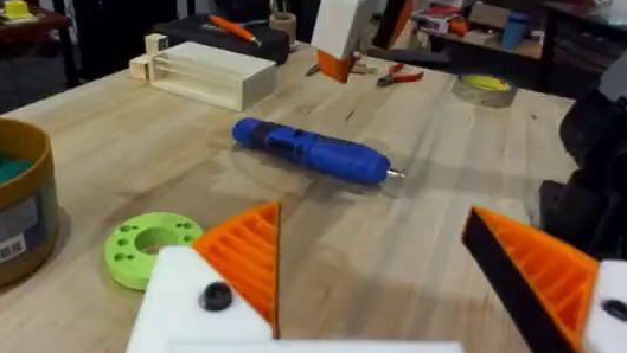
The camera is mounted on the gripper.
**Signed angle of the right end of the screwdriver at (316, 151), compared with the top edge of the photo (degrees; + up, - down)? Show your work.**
Ends: right (403, 177); left (233, 127)
Result: -16

